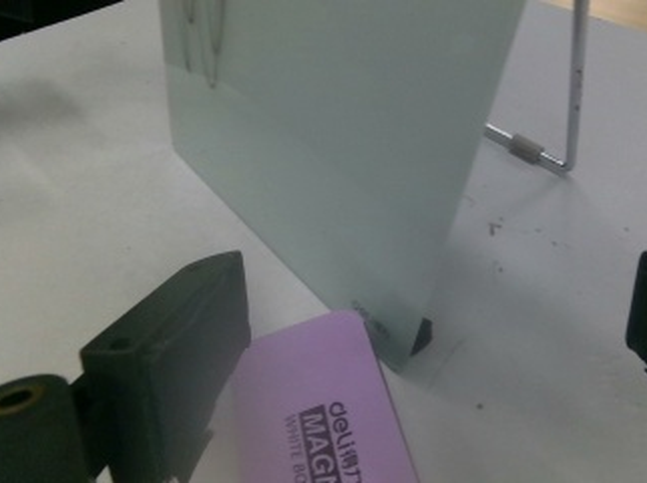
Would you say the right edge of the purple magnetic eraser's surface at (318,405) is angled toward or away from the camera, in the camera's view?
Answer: Toward the camera
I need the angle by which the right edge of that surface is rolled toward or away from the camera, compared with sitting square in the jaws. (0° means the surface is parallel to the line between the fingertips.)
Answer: 7 degrees toward the camera
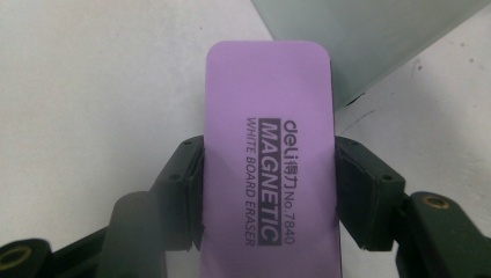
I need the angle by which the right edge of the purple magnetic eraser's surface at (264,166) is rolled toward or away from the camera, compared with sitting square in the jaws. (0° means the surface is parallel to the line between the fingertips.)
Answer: 3 degrees toward the camera
